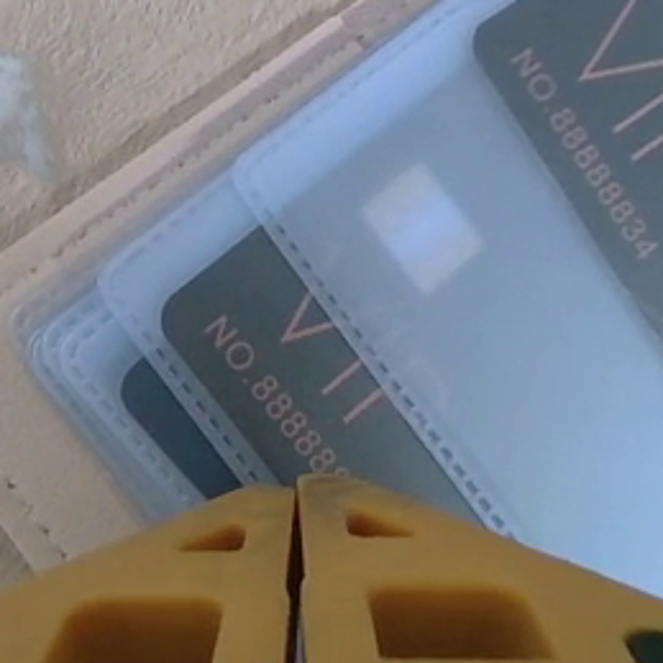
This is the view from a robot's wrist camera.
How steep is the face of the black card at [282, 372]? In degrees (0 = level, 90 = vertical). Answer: 5°
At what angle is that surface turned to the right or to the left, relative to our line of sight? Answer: to the right by 6°
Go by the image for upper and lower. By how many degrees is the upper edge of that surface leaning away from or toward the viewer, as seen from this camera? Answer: toward the viewer by 8°
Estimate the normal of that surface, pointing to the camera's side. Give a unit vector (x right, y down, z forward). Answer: [0.14, 0.09, -0.99]
